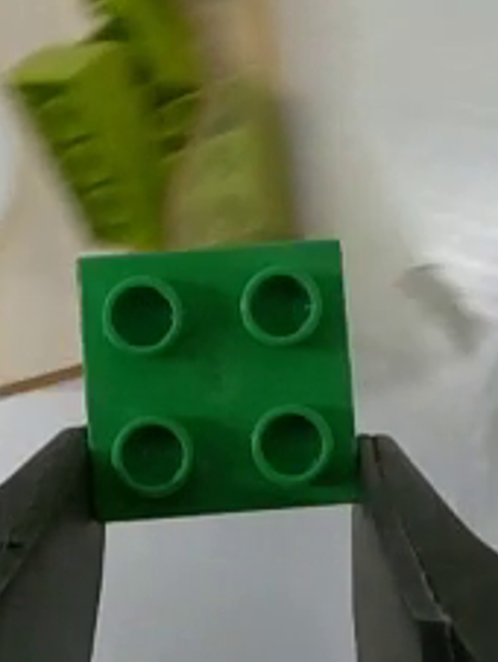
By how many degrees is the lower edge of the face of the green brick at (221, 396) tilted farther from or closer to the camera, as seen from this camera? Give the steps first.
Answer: Normal (right, down, forward): x=-0.01, y=-0.06, z=-1.00
Result: 0 deg
